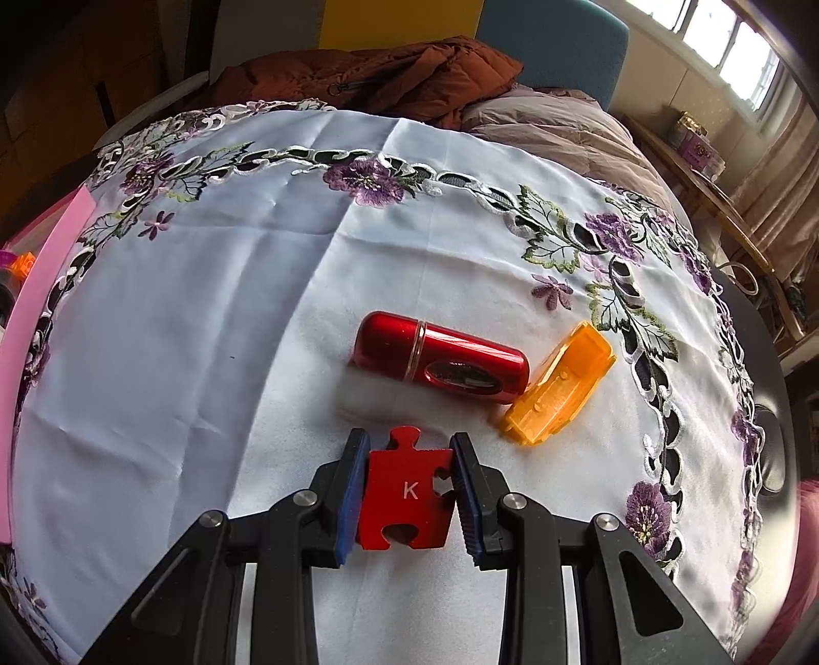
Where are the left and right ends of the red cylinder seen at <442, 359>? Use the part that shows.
<356, 337> and <527, 381>
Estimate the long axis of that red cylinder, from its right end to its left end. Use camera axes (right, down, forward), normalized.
(-0.97, -0.25, -0.04)
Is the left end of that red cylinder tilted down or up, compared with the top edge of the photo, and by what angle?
up by 14 degrees
